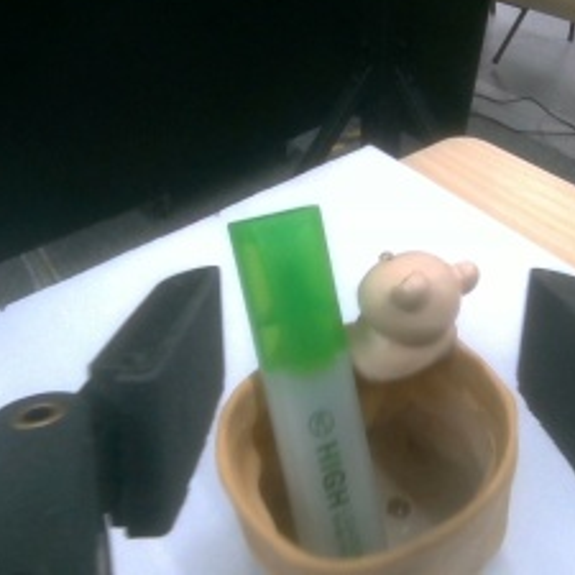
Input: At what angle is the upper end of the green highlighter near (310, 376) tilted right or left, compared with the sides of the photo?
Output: 12° left
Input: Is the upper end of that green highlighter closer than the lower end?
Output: yes
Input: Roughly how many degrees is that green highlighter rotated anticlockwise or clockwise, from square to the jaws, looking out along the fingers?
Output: 12° anticlockwise
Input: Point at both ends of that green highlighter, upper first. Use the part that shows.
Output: (275, 212) and (348, 557)
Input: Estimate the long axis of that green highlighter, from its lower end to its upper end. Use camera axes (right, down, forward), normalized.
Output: x=-0.20, y=-0.97, z=-0.16
